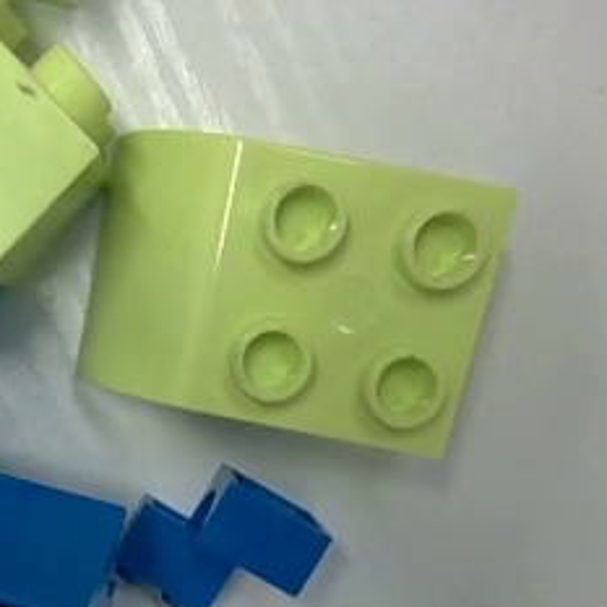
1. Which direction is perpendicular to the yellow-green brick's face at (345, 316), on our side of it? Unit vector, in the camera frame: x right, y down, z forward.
(0.11, 0.01, -0.99)
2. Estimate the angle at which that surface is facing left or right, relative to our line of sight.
right by 9°
